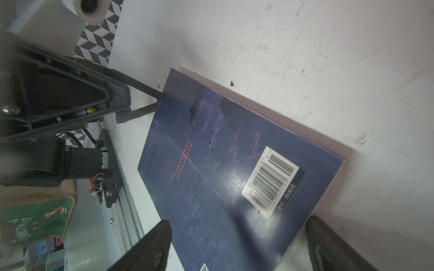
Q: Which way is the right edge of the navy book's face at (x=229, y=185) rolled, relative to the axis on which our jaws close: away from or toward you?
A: toward
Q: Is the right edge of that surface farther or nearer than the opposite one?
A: nearer
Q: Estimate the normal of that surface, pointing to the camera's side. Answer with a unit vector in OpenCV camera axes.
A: (-0.66, -0.13, -0.74)
